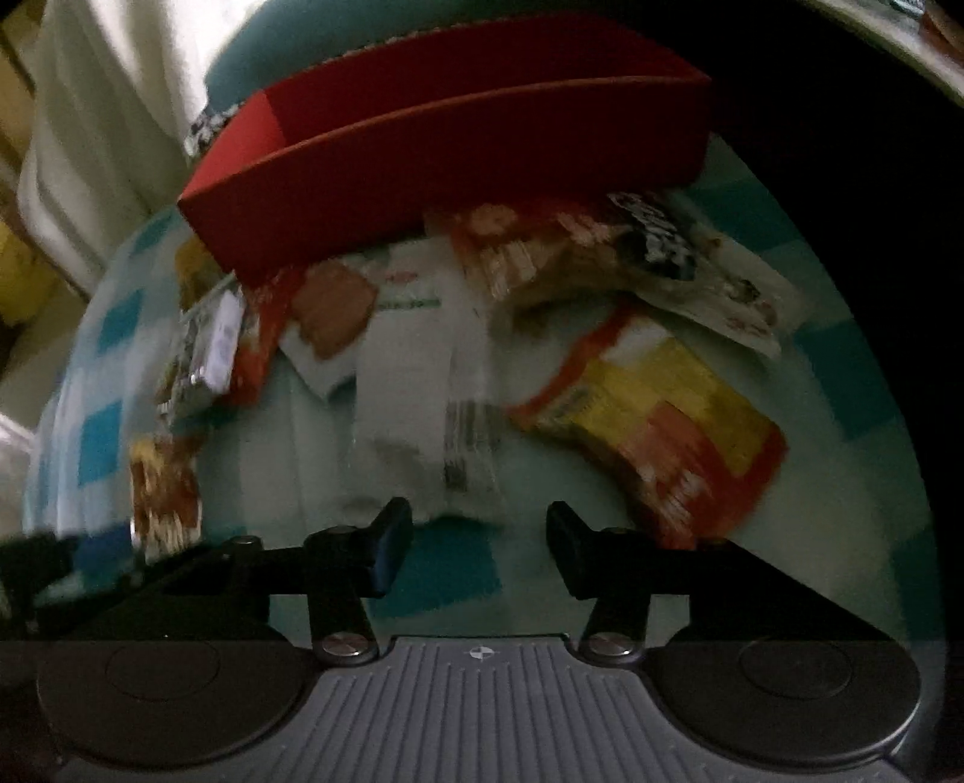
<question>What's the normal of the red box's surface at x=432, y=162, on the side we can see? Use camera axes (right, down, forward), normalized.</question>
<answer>[0.17, 0.83, -0.53]</answer>
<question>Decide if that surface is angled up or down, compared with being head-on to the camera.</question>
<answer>Down.</answer>
